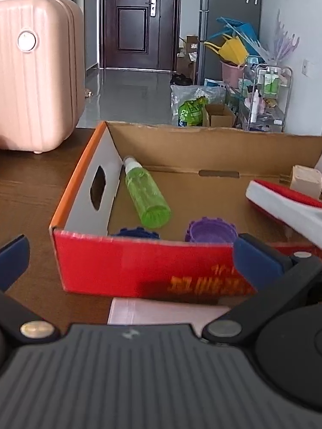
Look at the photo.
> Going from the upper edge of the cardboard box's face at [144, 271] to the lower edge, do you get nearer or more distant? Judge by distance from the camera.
more distant
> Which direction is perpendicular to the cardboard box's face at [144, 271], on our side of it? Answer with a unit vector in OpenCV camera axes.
[-0.02, 0.64, -0.76]
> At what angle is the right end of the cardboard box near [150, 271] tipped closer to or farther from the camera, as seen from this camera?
farther by 1 degree
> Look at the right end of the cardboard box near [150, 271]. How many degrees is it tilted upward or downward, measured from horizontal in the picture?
down by 4 degrees
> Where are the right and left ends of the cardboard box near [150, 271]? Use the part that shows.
[253, 273] and [47, 260]
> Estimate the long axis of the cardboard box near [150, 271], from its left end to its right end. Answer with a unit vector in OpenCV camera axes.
[1.00, 0.06, 0.03]
